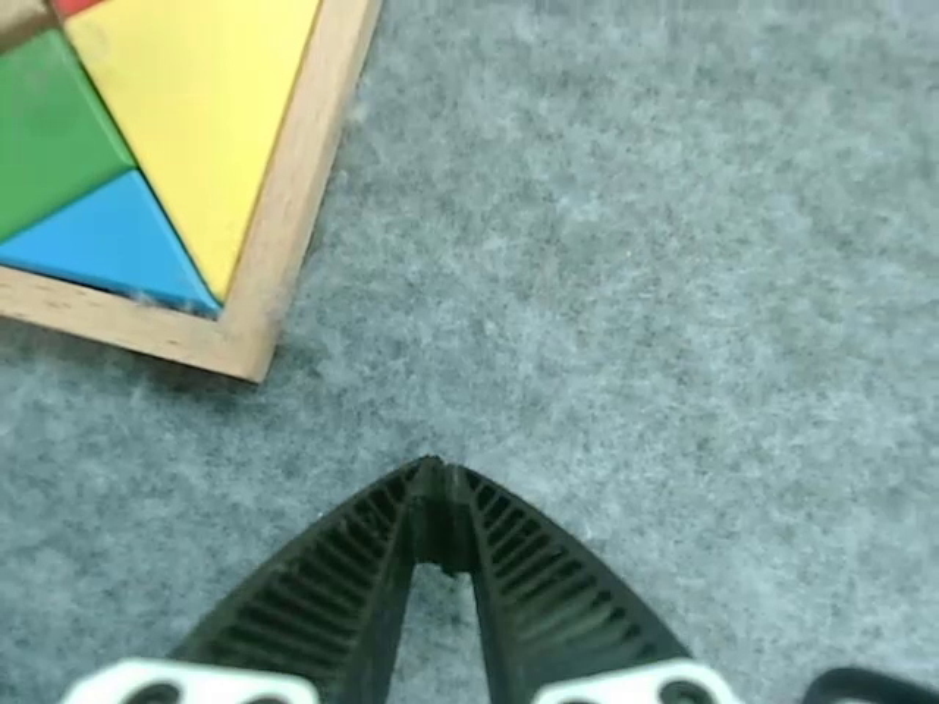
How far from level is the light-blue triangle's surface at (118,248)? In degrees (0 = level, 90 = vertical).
1°

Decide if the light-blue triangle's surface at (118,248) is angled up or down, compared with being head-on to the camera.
up

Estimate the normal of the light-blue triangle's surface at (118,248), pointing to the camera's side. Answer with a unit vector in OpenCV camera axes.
(0.03, -0.13, -0.99)

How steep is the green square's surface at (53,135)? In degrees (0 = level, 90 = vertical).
1°

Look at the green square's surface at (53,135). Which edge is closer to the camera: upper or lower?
the lower edge

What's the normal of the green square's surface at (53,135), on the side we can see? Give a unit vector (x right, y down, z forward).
(0.02, -0.13, -0.99)

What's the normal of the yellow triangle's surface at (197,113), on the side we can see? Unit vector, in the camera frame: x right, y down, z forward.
(0.04, -0.14, -0.99)

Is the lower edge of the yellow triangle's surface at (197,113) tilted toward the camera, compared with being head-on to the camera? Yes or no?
yes

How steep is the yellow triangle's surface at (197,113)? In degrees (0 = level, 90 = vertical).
1°

